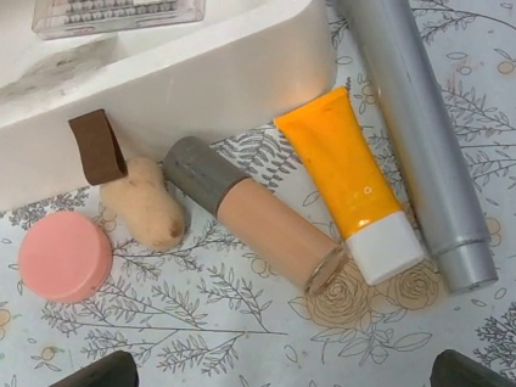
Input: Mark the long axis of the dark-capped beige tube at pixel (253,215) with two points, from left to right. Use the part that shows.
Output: (171,148) and (332,279)
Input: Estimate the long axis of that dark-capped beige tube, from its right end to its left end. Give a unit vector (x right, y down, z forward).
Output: x=-0.72, y=-0.57, z=0.40
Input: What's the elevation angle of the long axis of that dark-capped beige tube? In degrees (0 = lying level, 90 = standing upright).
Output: 2°
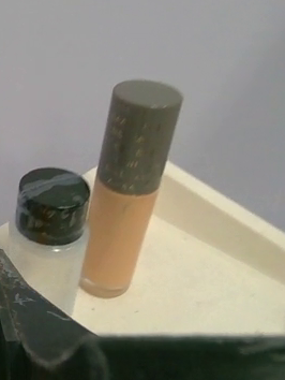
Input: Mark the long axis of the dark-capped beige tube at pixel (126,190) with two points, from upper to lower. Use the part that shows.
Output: (149,80) and (102,297)
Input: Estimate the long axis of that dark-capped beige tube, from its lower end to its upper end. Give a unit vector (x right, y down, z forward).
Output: x=0.19, y=-0.84, z=-0.51
